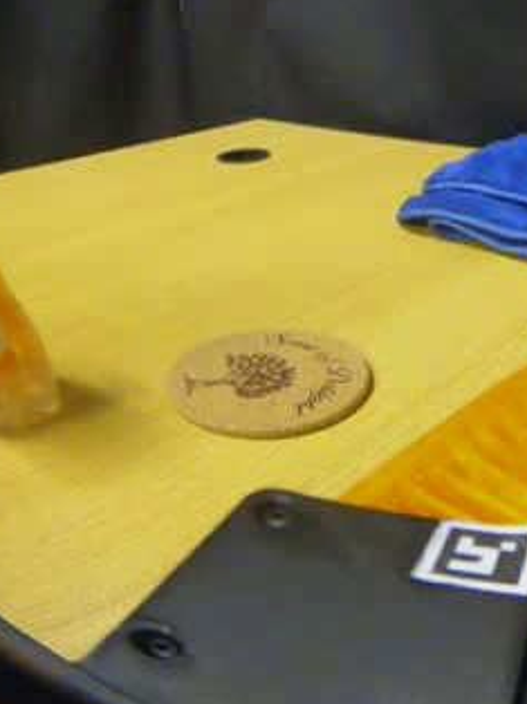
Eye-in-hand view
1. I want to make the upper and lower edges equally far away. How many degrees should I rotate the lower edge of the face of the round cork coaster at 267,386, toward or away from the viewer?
Turn it 55 deg away from the viewer
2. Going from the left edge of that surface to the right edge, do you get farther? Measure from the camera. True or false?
False
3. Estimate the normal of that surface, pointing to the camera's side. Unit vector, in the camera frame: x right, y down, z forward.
(-0.20, -0.84, -0.51)
